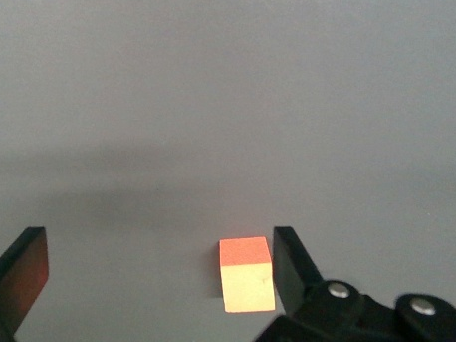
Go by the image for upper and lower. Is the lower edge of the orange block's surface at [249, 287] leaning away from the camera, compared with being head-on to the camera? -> yes
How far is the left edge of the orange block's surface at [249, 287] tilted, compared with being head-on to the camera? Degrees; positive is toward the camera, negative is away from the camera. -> 5
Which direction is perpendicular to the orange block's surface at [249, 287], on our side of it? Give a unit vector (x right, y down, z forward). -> [0.04, 0.30, -0.95]
